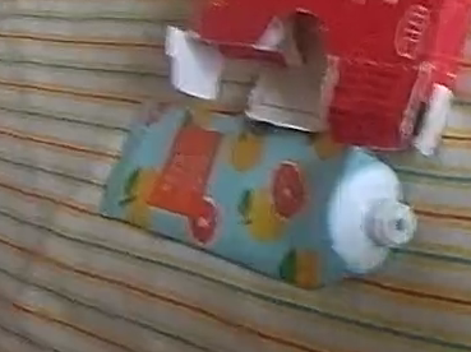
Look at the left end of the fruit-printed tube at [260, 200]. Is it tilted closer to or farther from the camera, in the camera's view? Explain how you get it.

Ends: left [111, 155]; right [411, 239]
Axis, right to left (right, down, forward): [-0.66, -0.16, 0.73]
Result: Farther

